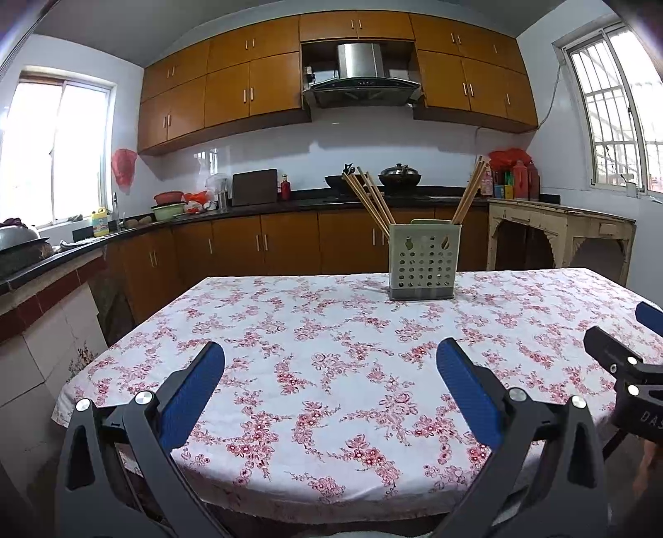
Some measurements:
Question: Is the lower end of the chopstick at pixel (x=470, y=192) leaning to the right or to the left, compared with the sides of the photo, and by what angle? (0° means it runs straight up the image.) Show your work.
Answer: Ends: lower (x=455, y=225); upper (x=484, y=158)
Result: 23° left

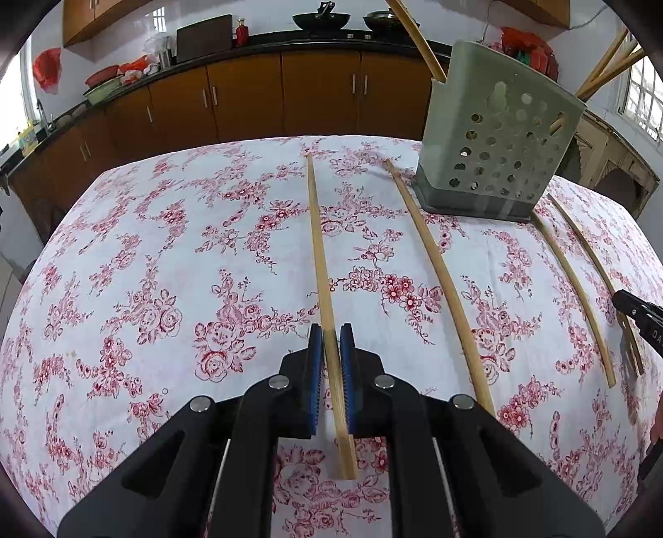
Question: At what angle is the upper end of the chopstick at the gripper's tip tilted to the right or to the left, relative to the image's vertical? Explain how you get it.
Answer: Ends: upper (x=307, y=153); lower (x=349, y=480)
Result: 7° left

